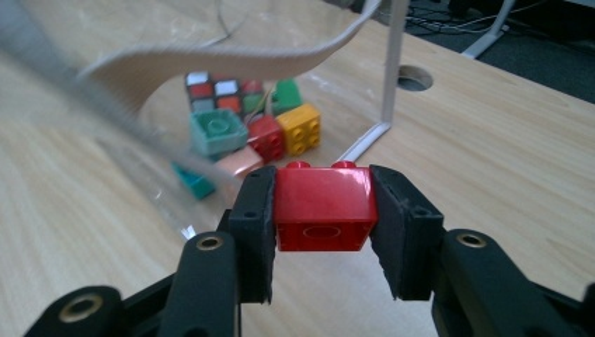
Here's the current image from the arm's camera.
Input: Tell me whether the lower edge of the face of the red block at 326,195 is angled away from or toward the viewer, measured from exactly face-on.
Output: toward
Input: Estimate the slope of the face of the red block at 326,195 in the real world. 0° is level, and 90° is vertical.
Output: 5 degrees
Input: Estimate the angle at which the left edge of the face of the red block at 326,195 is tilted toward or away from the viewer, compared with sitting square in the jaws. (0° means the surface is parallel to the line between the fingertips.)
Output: 3 degrees away
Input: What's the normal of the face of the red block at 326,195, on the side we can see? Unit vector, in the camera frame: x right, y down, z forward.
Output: (-0.04, -0.57, -0.82)
